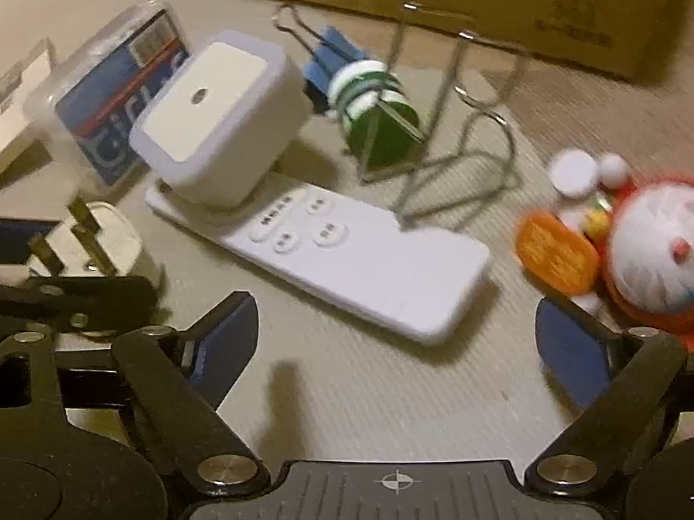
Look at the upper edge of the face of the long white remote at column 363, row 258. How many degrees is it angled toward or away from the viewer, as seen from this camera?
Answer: 38° away from the viewer
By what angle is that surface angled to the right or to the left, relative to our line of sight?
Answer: 16° to the left
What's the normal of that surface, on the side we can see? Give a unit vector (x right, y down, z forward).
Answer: [-0.24, -0.60, -0.76]
